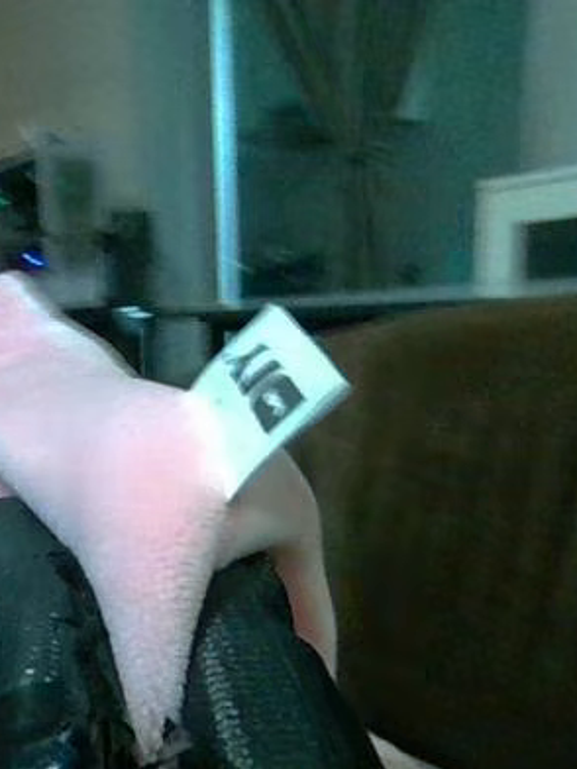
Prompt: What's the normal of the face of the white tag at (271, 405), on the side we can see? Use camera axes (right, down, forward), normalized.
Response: x=-0.49, y=-0.50, z=-0.71

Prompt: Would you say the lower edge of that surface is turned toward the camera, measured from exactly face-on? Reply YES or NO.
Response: YES

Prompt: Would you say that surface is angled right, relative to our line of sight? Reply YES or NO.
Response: NO

